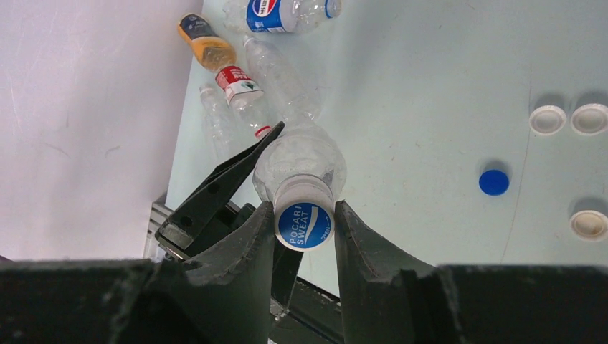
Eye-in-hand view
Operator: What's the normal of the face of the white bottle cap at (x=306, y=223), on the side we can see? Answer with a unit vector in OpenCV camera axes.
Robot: [0.00, 0.29, -0.96]
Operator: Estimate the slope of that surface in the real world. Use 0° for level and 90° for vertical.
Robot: 40°
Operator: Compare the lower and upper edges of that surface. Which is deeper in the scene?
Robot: the lower edge
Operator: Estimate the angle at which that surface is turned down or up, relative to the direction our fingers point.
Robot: up by 34°
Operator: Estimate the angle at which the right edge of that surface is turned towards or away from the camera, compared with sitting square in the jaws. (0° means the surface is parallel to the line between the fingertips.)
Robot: away from the camera by 1°
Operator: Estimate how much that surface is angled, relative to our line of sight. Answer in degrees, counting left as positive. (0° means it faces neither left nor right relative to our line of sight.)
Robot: -1
